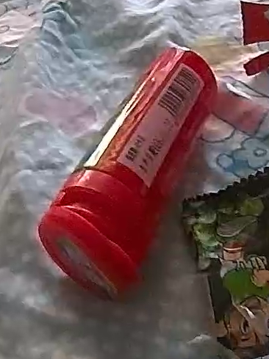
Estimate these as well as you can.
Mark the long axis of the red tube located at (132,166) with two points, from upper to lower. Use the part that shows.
(200,55) and (72,282)
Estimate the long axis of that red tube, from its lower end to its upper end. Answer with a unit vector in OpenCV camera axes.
[0.37, -0.69, 0.62]
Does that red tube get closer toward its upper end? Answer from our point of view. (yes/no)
No
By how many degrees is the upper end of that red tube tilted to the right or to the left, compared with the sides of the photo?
29 degrees right
